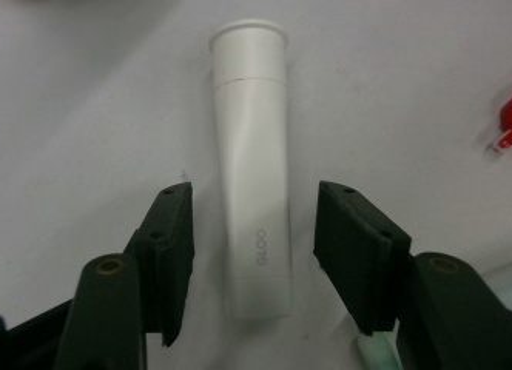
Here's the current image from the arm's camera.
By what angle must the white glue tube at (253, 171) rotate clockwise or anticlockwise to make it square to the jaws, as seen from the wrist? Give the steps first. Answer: Ends: upper (247, 20); lower (260, 318)
Axis, lower to upper (right, down, forward): (-0.04, -0.99, 0.11)
Fingers: (-0.08, -0.30, 0.95)
Result: Turn it clockwise by 2°.
